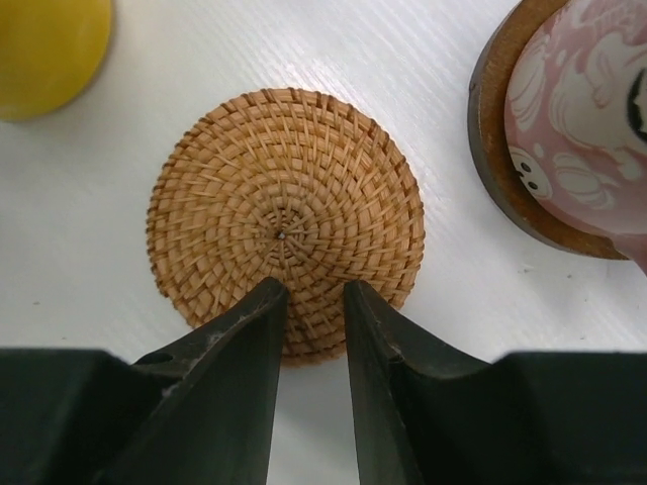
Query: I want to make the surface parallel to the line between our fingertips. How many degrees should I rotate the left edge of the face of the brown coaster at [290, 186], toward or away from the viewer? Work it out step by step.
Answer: Normal (right, down, forward): (-0.02, 0.08, -1.00)
Line between the fingertips: (1.00, 0.01, 0.01)
Result: turn it toward the viewer by 1 degree
